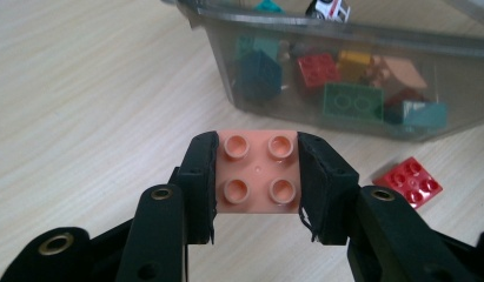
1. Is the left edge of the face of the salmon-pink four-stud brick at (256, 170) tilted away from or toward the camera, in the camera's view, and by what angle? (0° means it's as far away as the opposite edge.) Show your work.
Normal (right, down, forward): (0.00, -0.34, -0.94)
Result: Toward by 3 degrees
